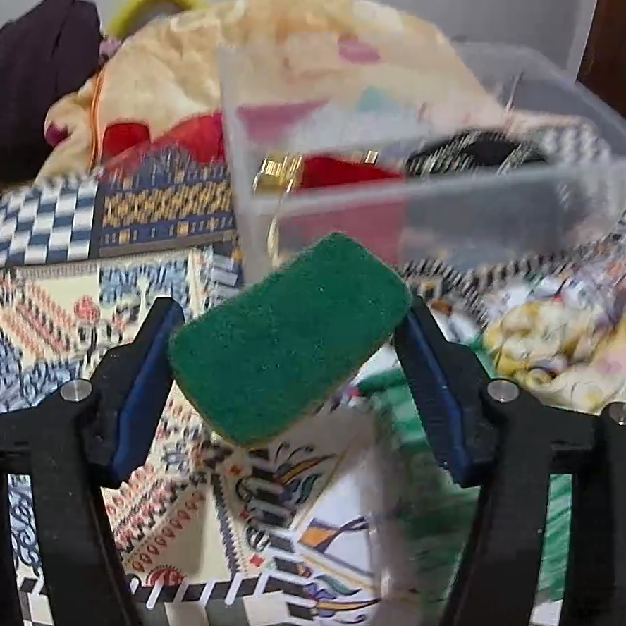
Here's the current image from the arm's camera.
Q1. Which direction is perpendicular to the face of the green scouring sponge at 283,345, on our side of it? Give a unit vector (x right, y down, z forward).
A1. (0.07, -0.37, -0.92)

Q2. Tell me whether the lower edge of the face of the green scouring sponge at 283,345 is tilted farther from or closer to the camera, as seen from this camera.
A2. closer

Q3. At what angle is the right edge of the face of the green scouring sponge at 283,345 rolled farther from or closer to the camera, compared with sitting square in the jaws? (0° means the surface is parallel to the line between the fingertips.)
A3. farther by 1 degree

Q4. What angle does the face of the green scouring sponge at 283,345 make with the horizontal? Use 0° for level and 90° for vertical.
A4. 12 degrees

